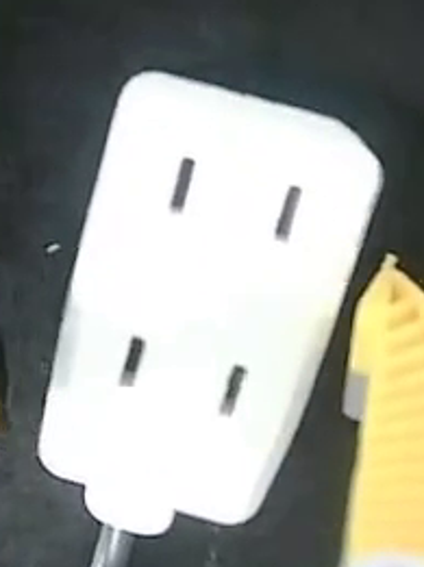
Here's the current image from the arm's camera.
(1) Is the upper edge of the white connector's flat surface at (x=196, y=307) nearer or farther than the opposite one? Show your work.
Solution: Normal (right, down, forward): [0.04, 0.35, -0.94]
Result: Nearer.
